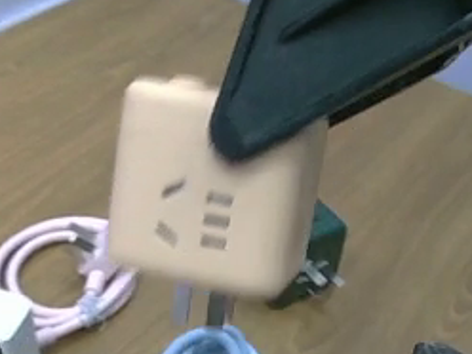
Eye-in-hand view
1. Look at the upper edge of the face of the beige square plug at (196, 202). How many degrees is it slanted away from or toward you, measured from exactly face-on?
5° toward
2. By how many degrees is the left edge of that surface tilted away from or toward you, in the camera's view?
17° away
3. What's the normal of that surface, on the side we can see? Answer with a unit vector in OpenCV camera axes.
(-0.25, 0.05, -0.97)
